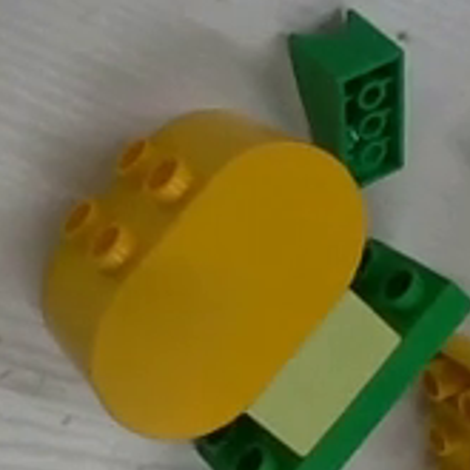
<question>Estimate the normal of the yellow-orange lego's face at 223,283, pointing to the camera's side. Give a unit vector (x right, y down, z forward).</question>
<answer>[0.41, 0.31, -0.86]</answer>
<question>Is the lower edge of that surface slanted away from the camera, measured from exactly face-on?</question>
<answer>yes</answer>
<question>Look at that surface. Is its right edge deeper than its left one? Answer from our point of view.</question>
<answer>yes</answer>
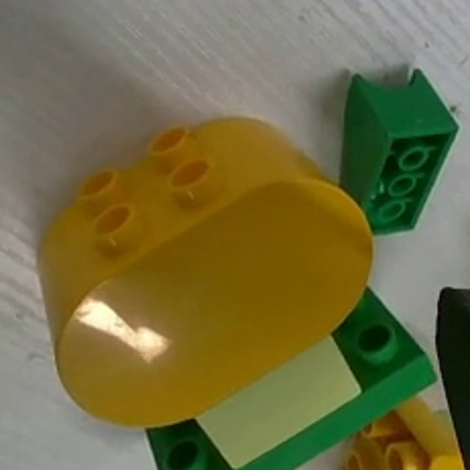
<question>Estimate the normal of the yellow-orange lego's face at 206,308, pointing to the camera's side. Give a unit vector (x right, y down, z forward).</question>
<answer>[0.30, 0.48, -0.83]</answer>
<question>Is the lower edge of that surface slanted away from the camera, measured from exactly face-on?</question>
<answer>yes</answer>
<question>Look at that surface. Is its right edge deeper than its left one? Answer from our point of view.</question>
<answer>yes</answer>
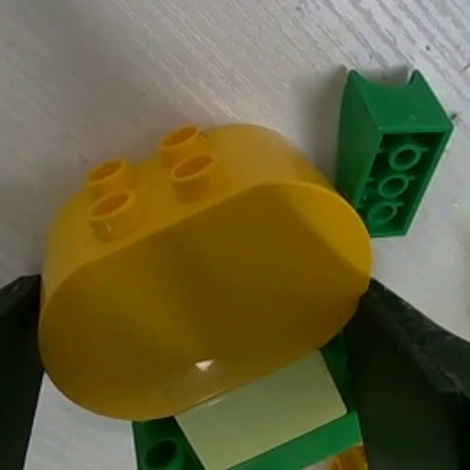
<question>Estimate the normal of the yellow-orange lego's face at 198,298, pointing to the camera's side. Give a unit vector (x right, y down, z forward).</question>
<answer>[0.20, 0.49, -0.85]</answer>
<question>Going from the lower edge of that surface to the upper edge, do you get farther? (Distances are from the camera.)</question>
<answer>no</answer>
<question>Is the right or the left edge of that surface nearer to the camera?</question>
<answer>left</answer>
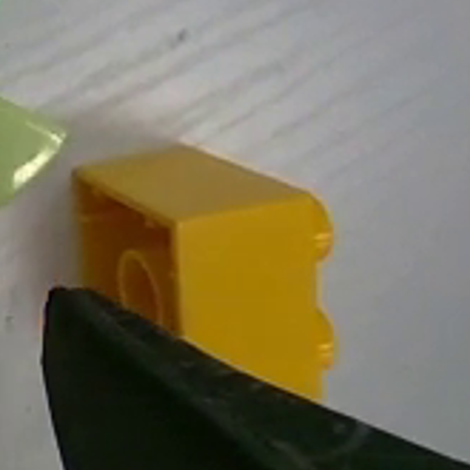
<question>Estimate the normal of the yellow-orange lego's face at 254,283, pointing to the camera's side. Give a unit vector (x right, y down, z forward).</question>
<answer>[0.53, 0.21, -0.82]</answer>
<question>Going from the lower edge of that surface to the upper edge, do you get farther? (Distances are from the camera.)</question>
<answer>no</answer>
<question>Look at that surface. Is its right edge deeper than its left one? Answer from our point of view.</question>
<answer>yes</answer>
